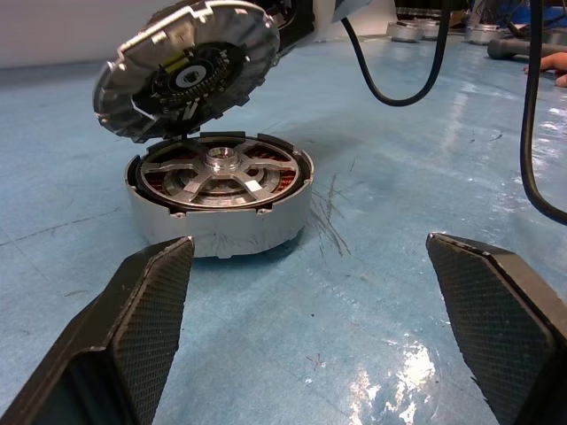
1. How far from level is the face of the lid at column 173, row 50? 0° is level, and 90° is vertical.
49 degrees
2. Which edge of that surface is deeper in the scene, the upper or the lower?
the lower edge
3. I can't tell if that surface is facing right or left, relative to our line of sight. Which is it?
right
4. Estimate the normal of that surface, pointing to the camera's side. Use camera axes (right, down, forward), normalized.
(0.50, 0.86, -0.06)
